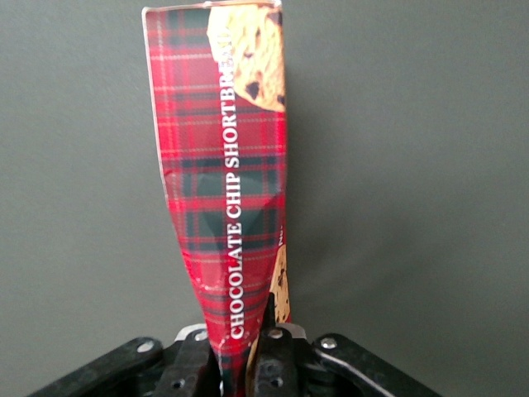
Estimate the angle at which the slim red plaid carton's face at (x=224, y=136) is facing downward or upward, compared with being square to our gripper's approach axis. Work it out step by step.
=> Normal (right, down, forward): [0.01, 0.16, -0.99]
Fingers: [0.00, -0.15, 0.99]
Result: 1 degree down
